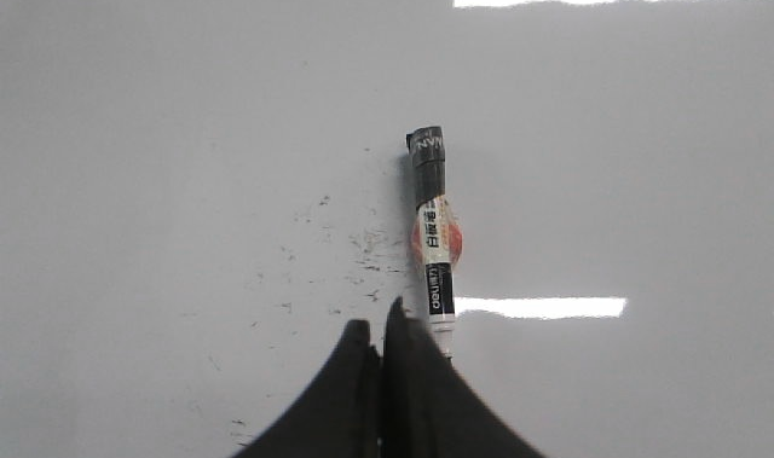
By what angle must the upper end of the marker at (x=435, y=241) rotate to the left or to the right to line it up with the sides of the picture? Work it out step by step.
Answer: Ends: upper (x=425, y=127); lower (x=446, y=357)
Result: Turn it right by 5 degrees.
